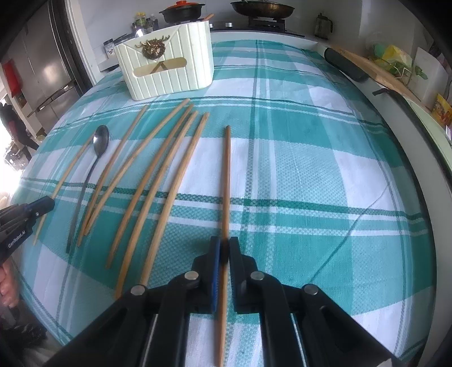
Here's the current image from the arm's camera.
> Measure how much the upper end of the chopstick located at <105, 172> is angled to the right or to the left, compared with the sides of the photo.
right by 26°
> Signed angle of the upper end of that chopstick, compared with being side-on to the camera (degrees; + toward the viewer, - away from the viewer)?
-32
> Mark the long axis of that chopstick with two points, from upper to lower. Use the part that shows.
<147, 105> and <77, 246>
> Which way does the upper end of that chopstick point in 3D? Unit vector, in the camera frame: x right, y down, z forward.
(0.08, -0.82, 0.57)
